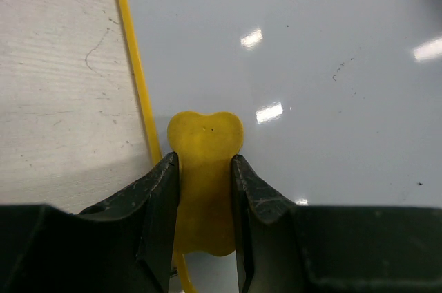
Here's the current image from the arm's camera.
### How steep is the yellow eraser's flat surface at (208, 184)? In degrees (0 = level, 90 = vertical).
42°

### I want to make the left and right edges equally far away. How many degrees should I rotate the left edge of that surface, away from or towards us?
turn it 6° towards us

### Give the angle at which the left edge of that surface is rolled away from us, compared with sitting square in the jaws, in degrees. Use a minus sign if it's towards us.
4

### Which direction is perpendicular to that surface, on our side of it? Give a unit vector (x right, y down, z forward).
[-0.05, 0.00, -1.00]

